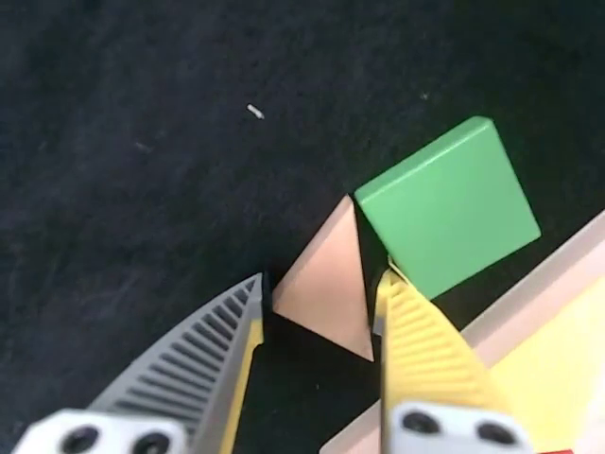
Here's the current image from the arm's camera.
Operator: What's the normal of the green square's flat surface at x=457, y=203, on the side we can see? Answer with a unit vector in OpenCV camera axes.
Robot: (0.10, 0.33, -0.94)
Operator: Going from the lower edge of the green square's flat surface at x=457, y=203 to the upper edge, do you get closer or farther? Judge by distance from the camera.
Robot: closer
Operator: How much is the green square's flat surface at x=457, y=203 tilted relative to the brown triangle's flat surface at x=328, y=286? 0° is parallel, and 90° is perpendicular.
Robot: 3 degrees
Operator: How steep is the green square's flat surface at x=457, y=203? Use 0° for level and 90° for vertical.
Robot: 2 degrees
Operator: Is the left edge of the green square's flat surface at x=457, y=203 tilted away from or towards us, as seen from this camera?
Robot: towards
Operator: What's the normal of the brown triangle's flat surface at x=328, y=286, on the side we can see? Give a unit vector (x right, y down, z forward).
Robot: (0.11, 0.37, -0.92)
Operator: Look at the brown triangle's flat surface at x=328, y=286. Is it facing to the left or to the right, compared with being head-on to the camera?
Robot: right
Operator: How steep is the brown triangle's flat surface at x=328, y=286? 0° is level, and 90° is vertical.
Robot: 1 degree
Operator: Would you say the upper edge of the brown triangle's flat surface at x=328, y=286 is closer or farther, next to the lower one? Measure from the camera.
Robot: closer
